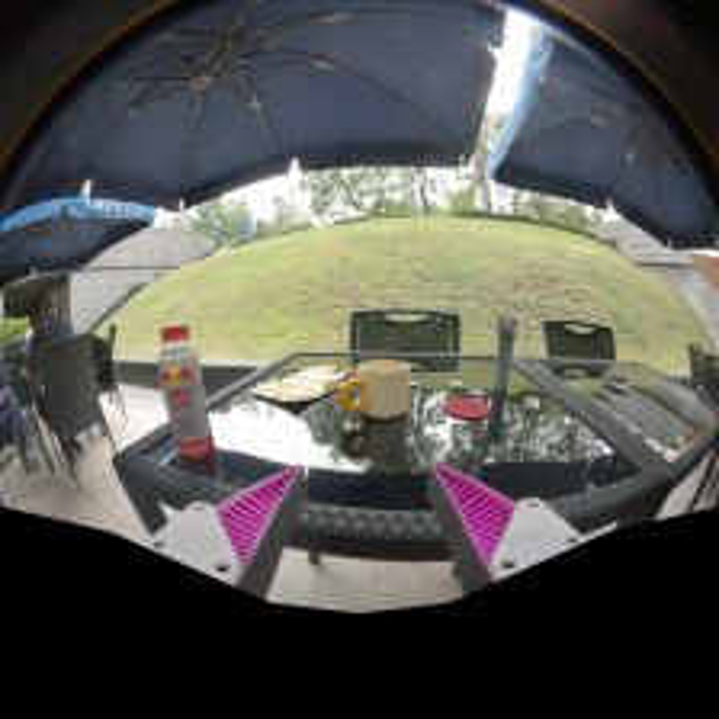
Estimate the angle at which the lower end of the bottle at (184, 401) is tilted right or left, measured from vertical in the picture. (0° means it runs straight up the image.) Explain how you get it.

Ends: lower (204, 474); upper (174, 325)
Result: 11 degrees right

